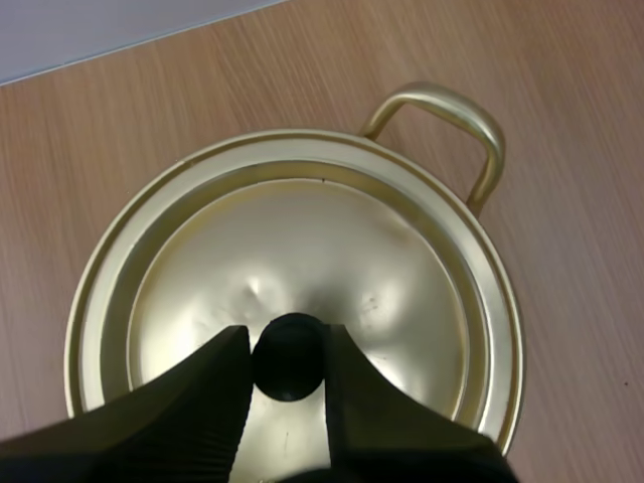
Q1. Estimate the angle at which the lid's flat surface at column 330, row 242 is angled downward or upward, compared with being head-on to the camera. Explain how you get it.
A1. Normal (right, down, forward): [-0.07, -0.08, -0.99]
Result: 5° upward

